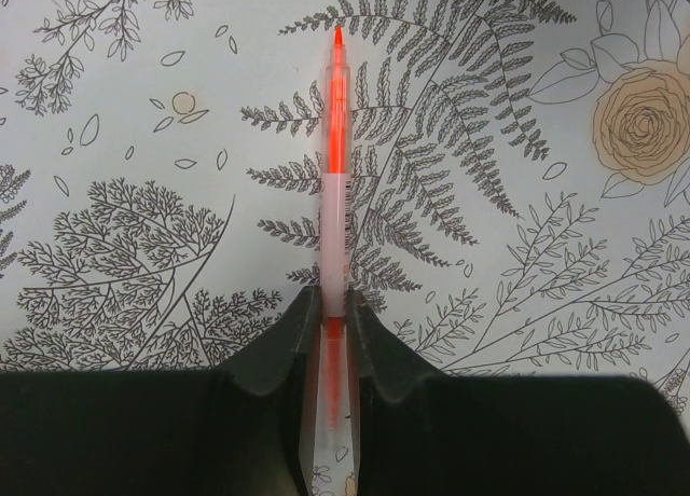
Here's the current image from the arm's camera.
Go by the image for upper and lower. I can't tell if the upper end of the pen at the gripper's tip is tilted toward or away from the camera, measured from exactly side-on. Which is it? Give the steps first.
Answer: Ends: upper column 339, row 25; lower column 332, row 427
Axis, lower to upper (right, down, forward): (0.02, -0.98, -0.19)
Result: Toward
